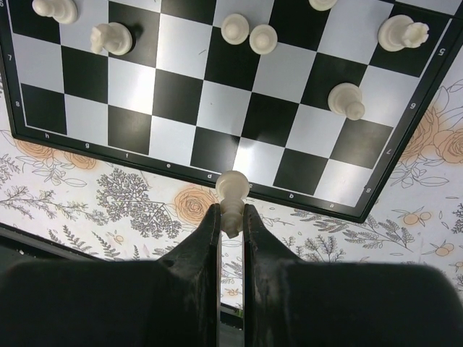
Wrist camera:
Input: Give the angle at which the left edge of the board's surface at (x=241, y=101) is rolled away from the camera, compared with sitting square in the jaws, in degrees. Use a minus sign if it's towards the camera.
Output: 6
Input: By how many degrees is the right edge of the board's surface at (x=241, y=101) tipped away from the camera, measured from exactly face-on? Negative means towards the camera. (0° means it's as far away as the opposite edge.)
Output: -5
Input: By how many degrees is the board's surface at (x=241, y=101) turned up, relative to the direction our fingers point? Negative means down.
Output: 21
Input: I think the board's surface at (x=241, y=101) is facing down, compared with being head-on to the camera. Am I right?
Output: yes
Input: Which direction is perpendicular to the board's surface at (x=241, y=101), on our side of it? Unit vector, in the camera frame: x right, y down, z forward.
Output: [-0.12, 0.46, -0.88]
